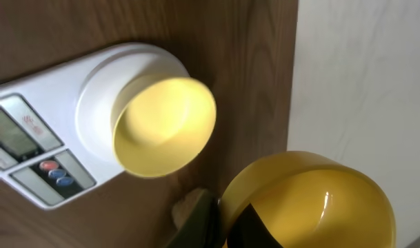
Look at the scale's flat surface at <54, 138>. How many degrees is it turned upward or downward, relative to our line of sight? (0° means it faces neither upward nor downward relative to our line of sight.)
down by 34°

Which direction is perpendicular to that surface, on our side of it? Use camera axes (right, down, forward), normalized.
(0.51, 0.52, -0.69)

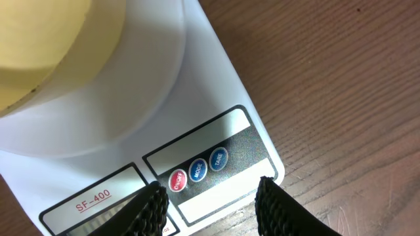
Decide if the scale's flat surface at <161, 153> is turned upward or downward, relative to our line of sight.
down

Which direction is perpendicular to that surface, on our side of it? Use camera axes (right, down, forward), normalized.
(0.07, 0.15, -0.99)

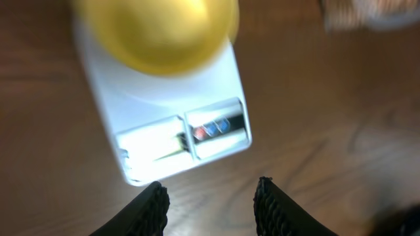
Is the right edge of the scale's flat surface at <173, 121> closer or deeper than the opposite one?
deeper

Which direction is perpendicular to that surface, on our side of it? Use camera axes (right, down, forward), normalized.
(0.32, 0.15, -0.93)

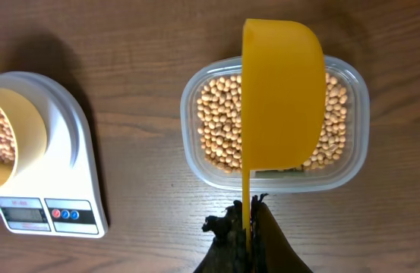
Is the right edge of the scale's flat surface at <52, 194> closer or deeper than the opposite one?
closer

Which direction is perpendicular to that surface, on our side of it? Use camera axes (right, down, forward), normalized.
(-0.24, 0.34, -0.91)

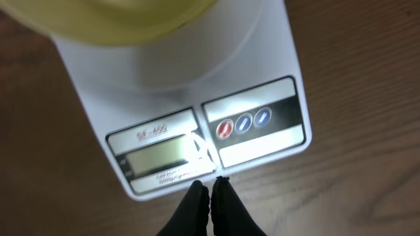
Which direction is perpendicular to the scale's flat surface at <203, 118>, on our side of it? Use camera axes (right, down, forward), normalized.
(0.05, 0.27, -0.96)

